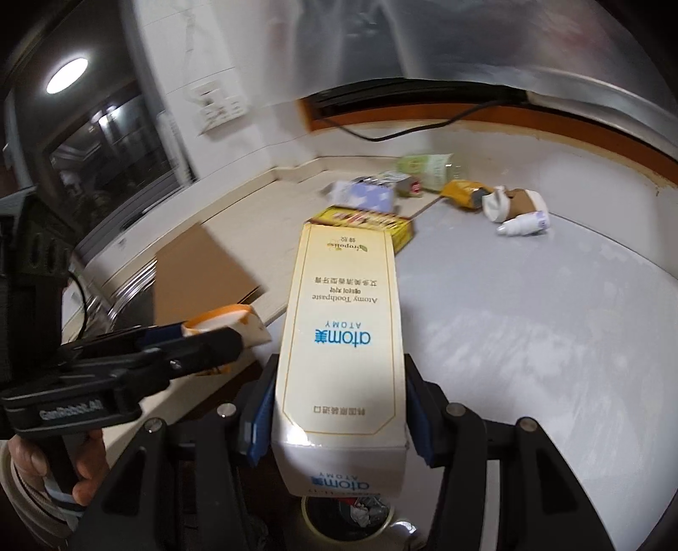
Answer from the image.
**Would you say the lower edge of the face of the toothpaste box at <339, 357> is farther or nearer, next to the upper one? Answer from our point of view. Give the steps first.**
Normal (right, down, forward): [0.00, -0.62, -0.78]
Result: Nearer.

